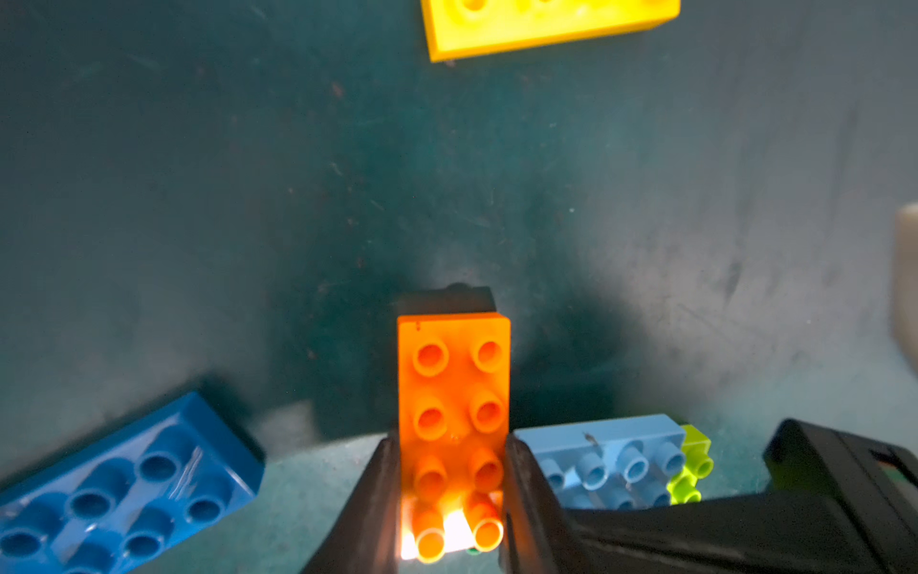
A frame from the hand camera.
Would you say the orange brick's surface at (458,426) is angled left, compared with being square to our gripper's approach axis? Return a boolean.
false
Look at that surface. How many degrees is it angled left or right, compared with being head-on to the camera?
12 deg right
